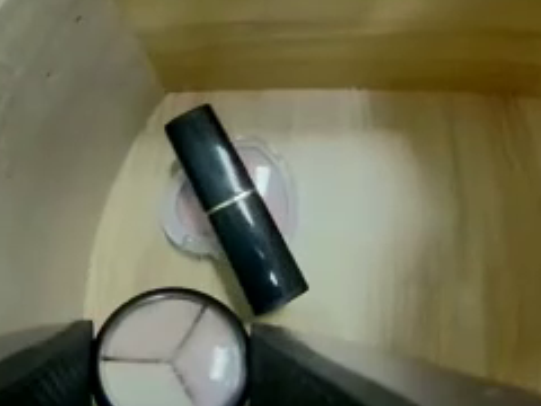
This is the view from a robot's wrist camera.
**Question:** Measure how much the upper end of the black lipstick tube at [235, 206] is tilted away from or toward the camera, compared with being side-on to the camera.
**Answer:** 4 degrees away

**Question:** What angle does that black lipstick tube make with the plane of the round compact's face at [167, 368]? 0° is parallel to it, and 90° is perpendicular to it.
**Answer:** 16 degrees

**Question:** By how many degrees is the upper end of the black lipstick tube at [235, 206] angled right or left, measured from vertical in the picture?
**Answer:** 28 degrees left

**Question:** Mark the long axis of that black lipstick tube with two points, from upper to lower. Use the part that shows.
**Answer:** [184, 112] and [286, 306]

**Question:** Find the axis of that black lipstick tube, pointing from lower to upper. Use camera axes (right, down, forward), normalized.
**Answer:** [-0.48, -0.88, 0.02]

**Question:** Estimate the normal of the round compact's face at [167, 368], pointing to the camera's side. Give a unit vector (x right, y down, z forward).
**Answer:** [0.16, -0.42, -0.89]

